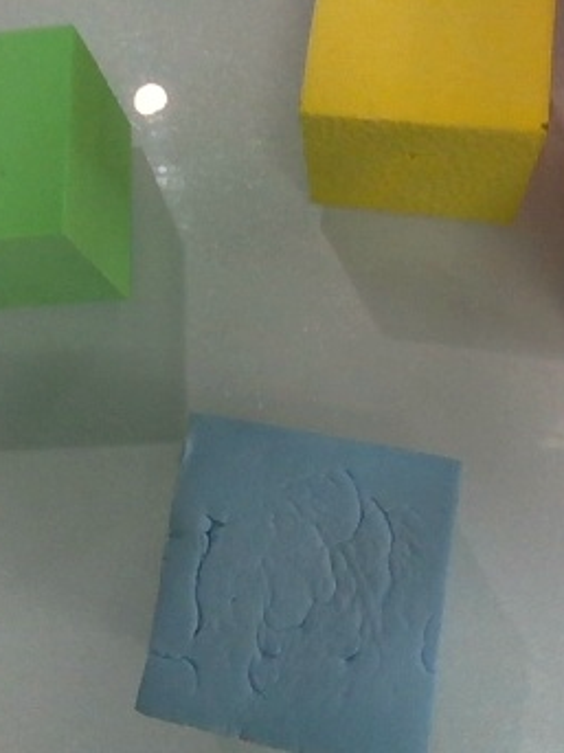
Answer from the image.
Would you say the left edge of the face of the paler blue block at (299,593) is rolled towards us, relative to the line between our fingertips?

no

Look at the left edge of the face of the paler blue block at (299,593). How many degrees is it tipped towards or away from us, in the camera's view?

3° away

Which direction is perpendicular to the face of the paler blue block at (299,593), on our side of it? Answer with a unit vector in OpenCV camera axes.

(-0.07, -0.21, -0.98)

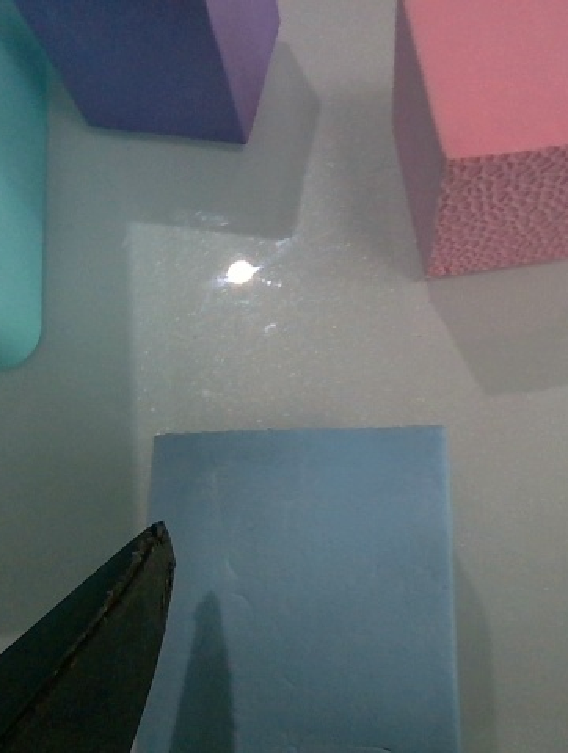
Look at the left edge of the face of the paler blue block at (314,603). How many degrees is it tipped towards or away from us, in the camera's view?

5° away

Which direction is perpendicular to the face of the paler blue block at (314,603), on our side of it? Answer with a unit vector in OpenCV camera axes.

(-0.14, -0.33, -0.94)

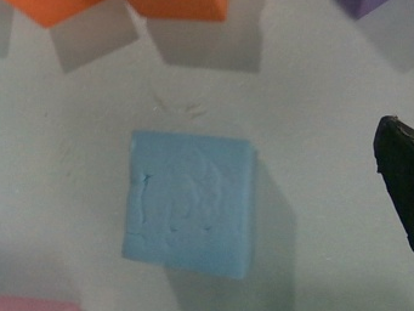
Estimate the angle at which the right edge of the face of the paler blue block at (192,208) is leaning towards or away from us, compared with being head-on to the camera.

12° towards

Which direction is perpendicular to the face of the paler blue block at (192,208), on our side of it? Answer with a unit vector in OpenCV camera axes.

(-0.17, -0.07, -0.98)

